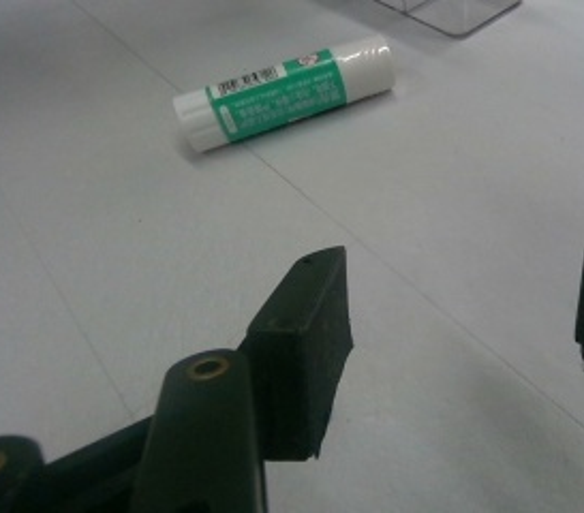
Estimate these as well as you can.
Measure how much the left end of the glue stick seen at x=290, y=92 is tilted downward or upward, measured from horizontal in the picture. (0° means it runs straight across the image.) down by 19 degrees
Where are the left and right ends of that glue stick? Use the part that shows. x=183, y=129 and x=392, y=57
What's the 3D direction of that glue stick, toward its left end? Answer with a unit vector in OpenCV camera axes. (-0.92, 0.39, 0.05)
